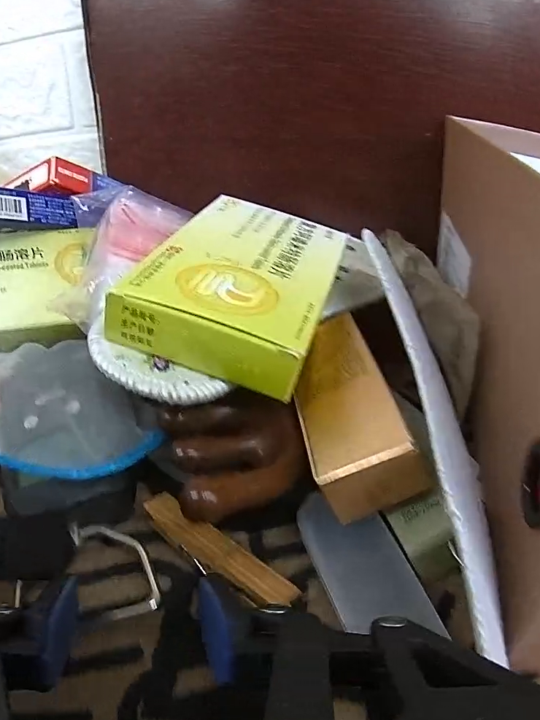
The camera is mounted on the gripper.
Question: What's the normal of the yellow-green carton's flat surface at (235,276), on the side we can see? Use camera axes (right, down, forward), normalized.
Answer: x=0.22, y=-0.80, z=-0.56

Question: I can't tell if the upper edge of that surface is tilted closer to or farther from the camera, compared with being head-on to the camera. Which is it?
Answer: farther from the camera

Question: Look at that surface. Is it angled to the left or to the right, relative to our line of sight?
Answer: to the right

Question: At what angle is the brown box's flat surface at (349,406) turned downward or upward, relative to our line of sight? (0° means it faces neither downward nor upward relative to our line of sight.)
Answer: upward by 44°

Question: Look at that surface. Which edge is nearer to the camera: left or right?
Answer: the right edge

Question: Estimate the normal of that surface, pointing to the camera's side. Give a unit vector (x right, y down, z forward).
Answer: x=-0.43, y=-0.70, z=-0.57

